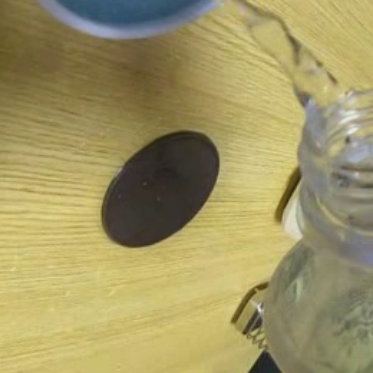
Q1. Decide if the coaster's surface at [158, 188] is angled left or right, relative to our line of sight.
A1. Right.

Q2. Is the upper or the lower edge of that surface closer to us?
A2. The upper edge.

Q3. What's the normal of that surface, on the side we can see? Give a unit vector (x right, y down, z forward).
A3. x=0.61, y=0.51, z=-0.61

